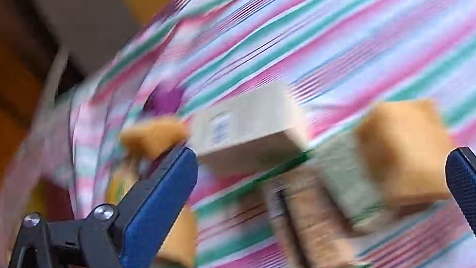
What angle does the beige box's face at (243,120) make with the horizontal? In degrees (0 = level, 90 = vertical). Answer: 1°
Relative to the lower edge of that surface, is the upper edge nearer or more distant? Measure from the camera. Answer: more distant
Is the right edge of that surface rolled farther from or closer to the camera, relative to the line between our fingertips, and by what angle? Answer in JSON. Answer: {"direction": "closer", "degrees": 20}
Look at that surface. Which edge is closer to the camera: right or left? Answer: the right edge
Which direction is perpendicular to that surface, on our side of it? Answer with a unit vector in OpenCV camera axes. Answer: (-0.55, -0.43, -0.72)
